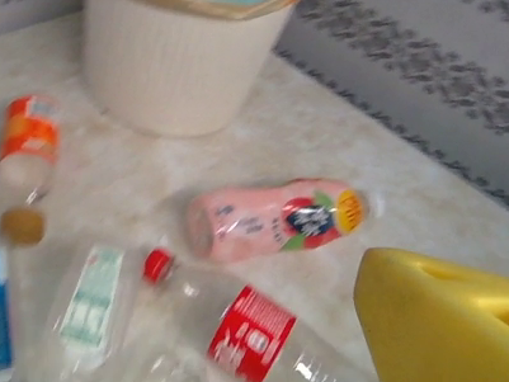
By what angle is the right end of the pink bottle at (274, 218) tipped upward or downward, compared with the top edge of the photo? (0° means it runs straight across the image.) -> 11 deg upward
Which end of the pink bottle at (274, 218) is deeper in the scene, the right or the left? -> the right end
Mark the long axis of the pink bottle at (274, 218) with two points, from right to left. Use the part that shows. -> (367, 200) and (188, 235)
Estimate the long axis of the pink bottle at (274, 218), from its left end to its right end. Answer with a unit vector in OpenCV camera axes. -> [0.85, -0.17, 0.50]
